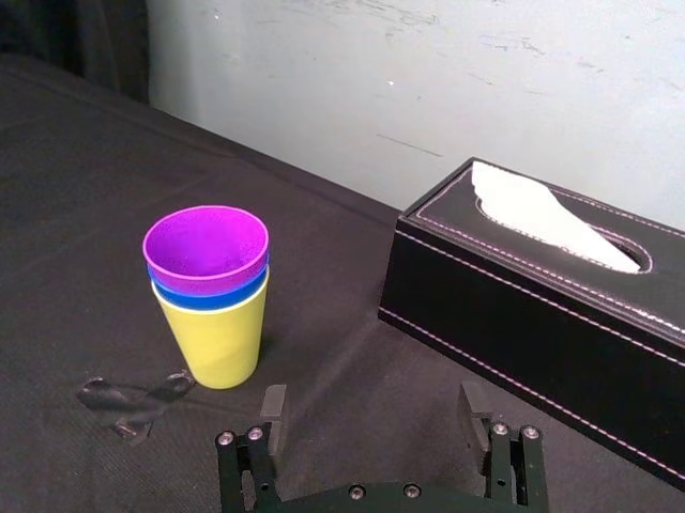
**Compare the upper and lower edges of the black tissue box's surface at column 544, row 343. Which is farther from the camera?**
the lower edge

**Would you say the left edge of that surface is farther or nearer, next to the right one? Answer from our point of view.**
farther

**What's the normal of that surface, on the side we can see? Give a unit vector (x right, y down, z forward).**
x=-0.60, y=0.48, z=-0.65

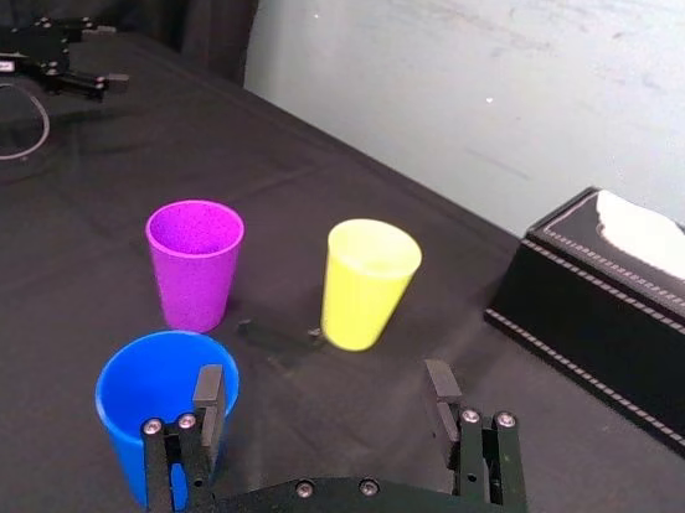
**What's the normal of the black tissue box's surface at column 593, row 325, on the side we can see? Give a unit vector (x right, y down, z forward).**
x=-0.68, y=0.35, z=-0.64

